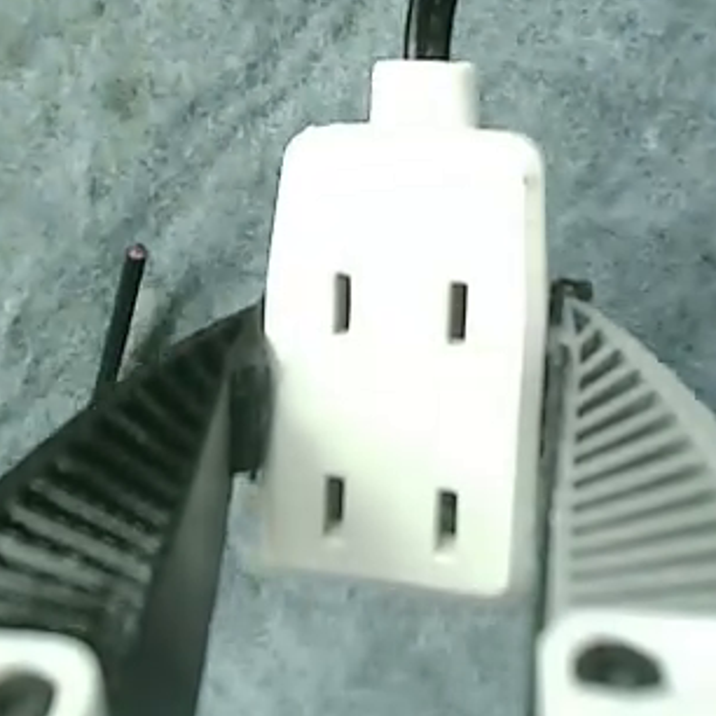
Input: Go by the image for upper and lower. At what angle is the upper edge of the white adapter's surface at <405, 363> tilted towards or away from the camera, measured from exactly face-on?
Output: towards by 3 degrees
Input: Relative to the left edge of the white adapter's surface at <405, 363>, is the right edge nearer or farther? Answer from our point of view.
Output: nearer
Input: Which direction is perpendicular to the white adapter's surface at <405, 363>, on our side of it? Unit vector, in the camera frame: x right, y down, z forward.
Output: [-0.22, 0.04, -0.98]
